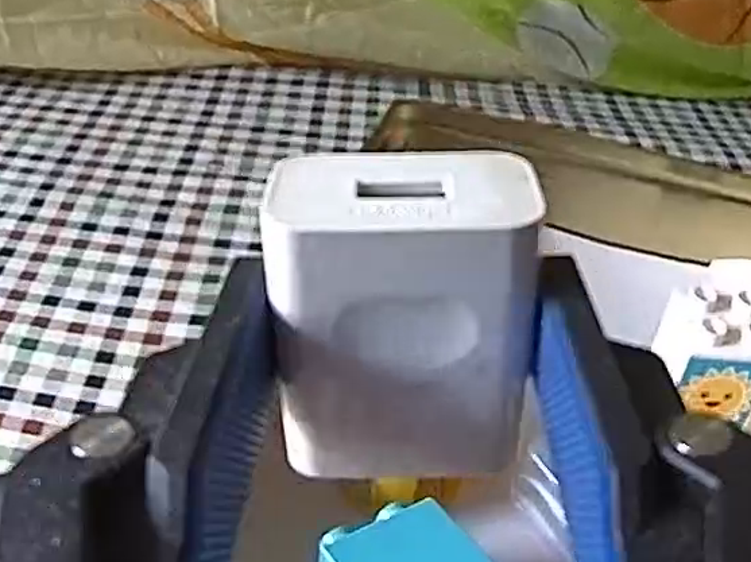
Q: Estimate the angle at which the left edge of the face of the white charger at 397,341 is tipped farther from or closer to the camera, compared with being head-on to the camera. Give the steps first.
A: Normal (right, down, forward): (-0.03, 0.46, -0.89)
Result: 0 deg
